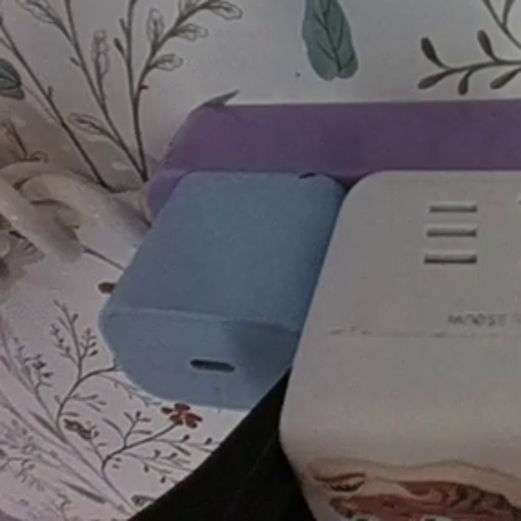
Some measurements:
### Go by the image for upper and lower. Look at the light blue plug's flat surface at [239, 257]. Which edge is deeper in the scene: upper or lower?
upper

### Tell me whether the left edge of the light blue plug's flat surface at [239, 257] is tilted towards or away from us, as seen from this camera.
away

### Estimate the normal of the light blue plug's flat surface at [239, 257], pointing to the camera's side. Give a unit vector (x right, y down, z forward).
x=-0.27, y=-0.67, z=-0.69

